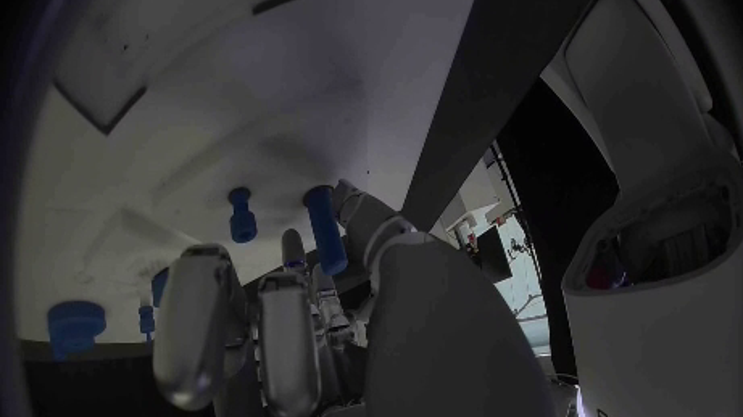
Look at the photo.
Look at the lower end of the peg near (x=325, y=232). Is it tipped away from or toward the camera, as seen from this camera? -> Toward the camera
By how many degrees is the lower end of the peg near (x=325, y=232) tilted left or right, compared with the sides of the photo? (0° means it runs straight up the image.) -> Right by 15°
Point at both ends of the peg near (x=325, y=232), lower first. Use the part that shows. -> (x=337, y=275) and (x=313, y=188)
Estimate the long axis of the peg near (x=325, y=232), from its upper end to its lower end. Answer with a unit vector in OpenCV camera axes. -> (0.35, 0.87, -0.35)
